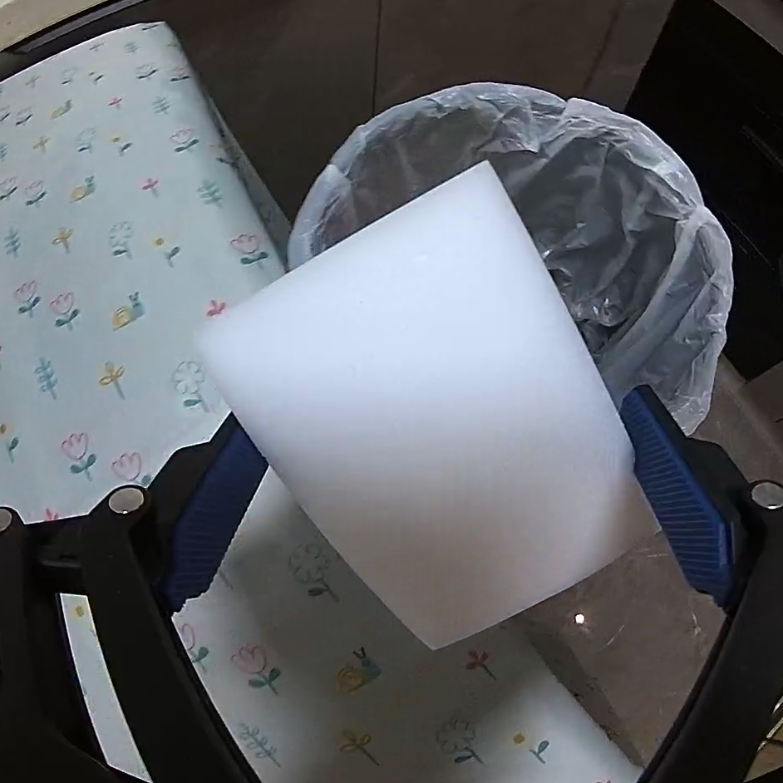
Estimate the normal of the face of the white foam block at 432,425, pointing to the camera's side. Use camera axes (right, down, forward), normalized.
[0.01, 0.31, -0.95]
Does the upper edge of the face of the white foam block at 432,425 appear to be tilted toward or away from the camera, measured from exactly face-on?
toward
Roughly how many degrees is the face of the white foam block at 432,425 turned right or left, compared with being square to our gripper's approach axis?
6 deg right
